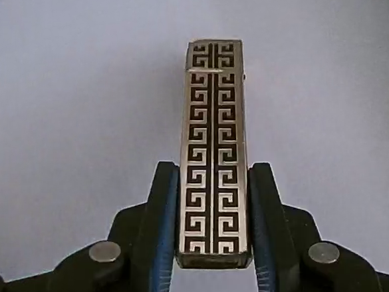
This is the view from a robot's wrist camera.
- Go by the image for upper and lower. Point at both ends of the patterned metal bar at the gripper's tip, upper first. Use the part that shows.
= (211, 39) and (213, 268)
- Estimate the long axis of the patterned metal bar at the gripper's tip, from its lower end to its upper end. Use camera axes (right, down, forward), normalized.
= (0.02, -0.86, 0.51)
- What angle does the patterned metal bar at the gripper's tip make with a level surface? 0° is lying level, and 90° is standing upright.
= 24 degrees.
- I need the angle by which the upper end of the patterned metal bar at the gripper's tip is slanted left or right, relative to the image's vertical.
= 0 degrees.
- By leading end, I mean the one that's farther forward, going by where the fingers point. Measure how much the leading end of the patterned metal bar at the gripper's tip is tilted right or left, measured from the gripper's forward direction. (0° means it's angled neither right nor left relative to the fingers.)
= 0 degrees.
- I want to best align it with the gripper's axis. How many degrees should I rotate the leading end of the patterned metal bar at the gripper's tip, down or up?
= Turn it 33 degrees down.
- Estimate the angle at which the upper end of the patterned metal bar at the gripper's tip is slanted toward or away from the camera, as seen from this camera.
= 32 degrees away.
